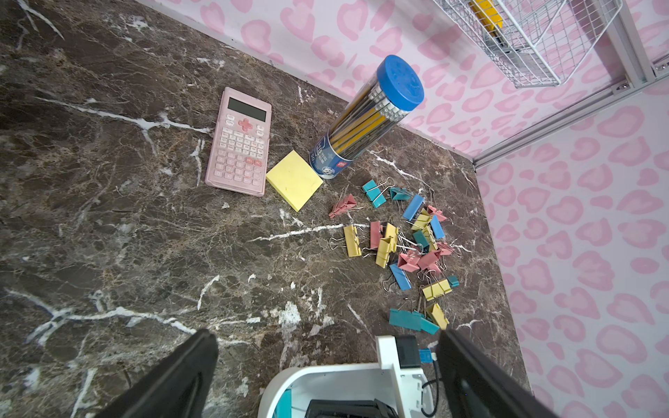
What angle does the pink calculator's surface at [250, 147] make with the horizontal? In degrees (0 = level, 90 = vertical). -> 1 degree
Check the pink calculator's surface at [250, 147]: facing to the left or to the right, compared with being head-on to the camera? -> right
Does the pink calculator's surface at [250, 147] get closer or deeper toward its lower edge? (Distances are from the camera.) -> closer
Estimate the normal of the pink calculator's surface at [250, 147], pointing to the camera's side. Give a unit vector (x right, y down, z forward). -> x=0.53, y=-0.33, z=-0.78
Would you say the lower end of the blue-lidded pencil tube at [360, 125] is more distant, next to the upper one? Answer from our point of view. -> yes
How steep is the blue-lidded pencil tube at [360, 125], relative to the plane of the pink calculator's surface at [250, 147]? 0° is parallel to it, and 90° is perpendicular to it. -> 90 degrees
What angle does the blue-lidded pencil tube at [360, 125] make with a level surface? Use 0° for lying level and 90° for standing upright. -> 89 degrees
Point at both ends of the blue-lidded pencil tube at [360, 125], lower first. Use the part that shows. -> [315, 171] and [413, 70]
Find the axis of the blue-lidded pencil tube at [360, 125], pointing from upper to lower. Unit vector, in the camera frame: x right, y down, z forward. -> x=-0.53, y=0.34, z=0.78
